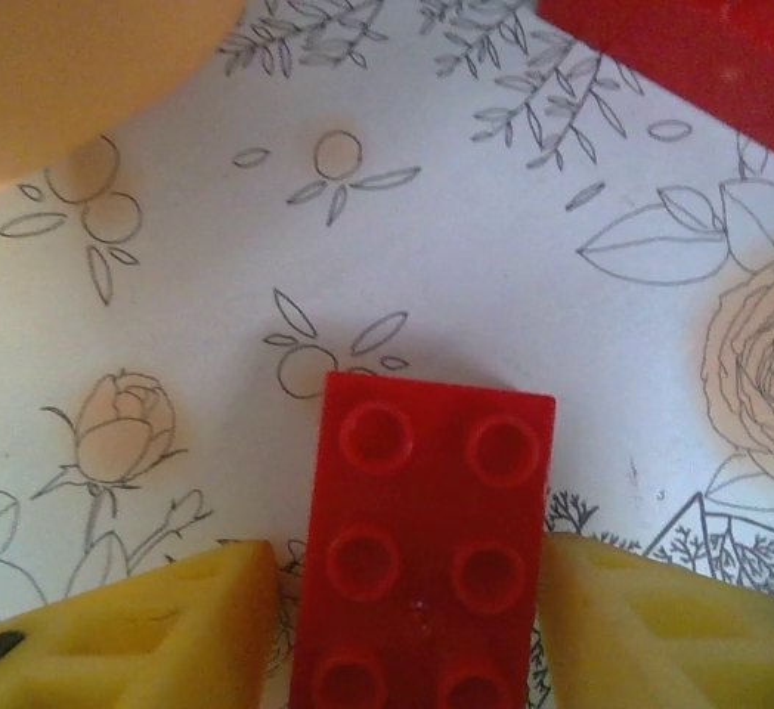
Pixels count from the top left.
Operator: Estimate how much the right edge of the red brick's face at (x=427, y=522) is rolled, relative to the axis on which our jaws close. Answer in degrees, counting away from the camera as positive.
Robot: 1
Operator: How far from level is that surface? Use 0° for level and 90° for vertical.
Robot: 2°
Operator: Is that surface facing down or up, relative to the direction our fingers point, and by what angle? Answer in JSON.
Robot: {"direction": "up", "degrees": 26}
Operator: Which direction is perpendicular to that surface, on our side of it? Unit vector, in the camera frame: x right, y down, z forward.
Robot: (-0.01, -0.01, -1.00)
